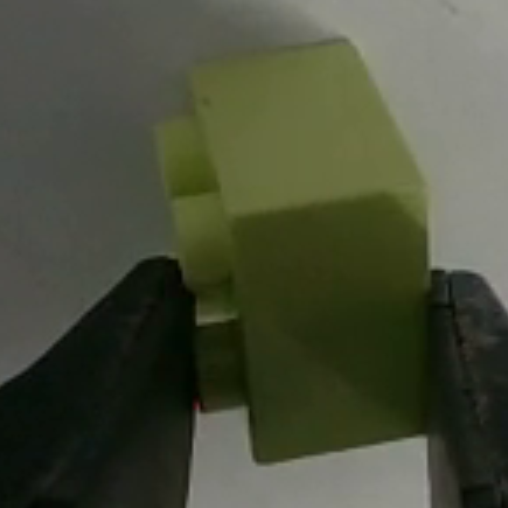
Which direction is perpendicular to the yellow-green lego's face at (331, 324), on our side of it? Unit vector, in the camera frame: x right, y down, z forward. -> (0.14, 0.59, -0.80)
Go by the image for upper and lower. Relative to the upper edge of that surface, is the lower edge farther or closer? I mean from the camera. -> Farther.
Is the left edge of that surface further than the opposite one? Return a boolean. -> False
